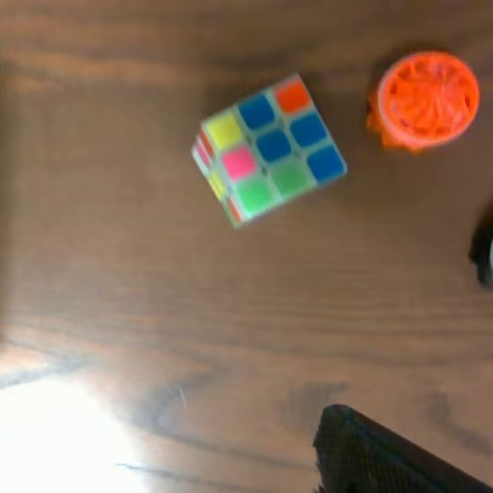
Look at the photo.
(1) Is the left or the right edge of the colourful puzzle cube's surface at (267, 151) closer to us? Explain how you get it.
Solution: Normal (right, down, forward): [0.17, -0.05, -0.98]
Result: The left edge
